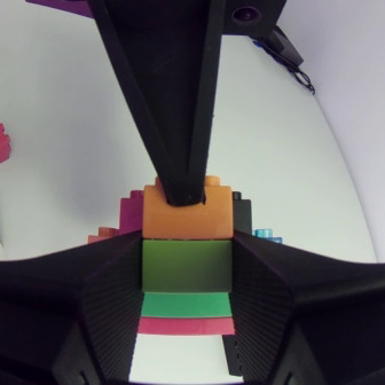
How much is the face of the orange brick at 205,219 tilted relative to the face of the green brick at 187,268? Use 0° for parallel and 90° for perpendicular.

9°

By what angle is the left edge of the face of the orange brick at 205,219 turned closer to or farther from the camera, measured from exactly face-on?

closer by 3°

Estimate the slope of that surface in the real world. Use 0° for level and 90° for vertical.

35°

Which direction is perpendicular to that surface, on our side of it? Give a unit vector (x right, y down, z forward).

(0.00, -0.21, -0.98)

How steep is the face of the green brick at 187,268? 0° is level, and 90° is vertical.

39°

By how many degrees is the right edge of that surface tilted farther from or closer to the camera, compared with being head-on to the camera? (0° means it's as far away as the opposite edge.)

closer by 1°

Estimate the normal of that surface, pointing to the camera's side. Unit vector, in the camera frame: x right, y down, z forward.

(0.00, -0.05, -1.00)

